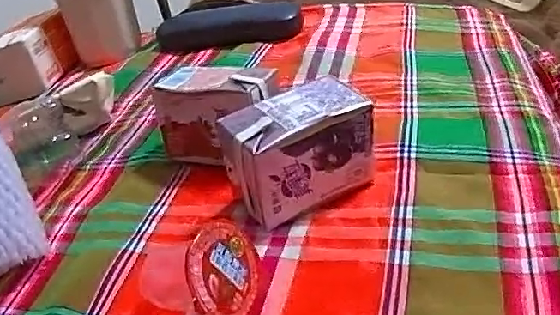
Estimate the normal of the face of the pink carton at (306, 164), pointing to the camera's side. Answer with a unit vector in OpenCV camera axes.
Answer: [0.54, 0.43, -0.72]
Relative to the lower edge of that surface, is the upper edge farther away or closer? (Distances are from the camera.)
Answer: closer
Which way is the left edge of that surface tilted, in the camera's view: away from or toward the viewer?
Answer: toward
